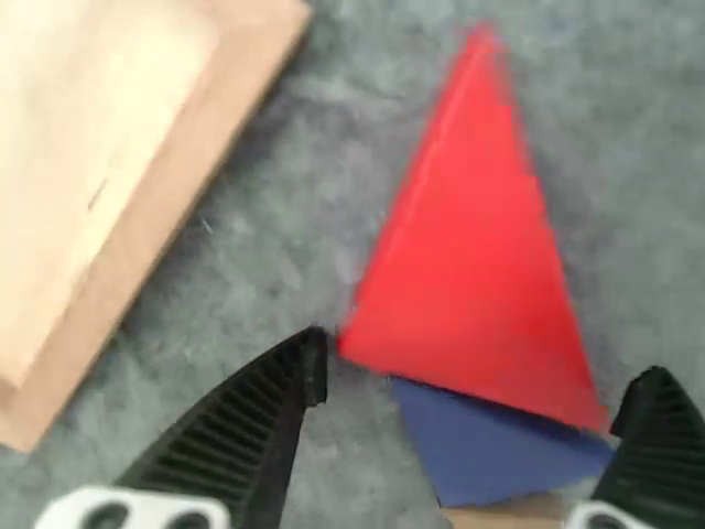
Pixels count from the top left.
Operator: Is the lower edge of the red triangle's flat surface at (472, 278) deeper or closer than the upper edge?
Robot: deeper
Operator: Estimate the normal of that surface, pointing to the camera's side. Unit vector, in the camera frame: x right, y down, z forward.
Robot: [0.05, 0.42, -0.91]
